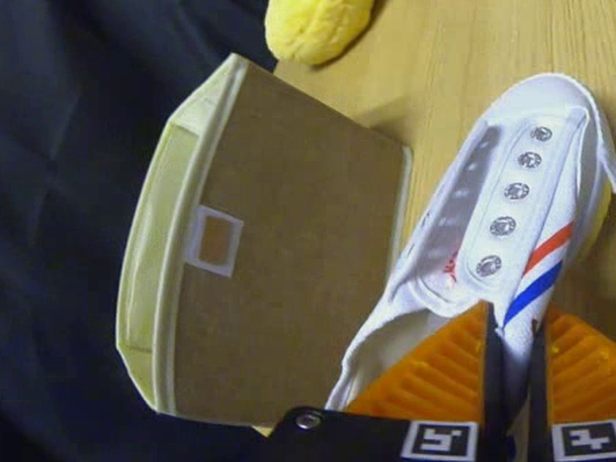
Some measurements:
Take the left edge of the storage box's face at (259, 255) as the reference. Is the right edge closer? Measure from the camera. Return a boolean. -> false
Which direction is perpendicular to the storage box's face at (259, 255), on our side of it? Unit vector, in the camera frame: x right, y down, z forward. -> x=0.54, y=-0.03, z=-0.84
